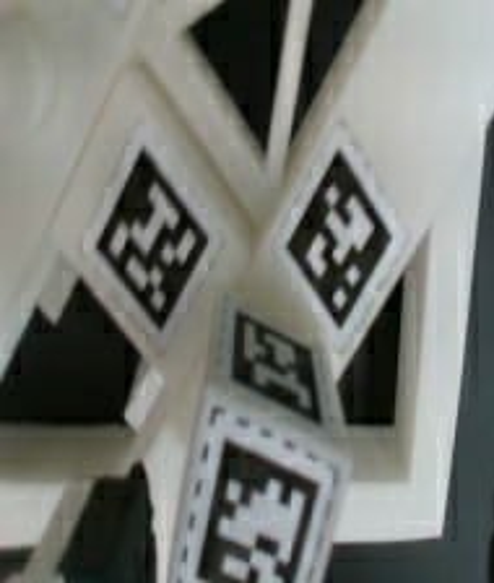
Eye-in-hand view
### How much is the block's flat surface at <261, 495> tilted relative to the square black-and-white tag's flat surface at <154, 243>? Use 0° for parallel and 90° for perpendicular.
1°

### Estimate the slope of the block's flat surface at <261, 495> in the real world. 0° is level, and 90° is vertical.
2°

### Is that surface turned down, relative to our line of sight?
yes

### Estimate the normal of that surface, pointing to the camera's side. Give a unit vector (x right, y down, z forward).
(-0.03, 0.37, -0.93)

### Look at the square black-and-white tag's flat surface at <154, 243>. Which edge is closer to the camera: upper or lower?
upper

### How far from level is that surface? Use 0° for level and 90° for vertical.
1°

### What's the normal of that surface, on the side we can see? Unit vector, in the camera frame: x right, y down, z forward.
(-0.03, 0.35, -0.94)

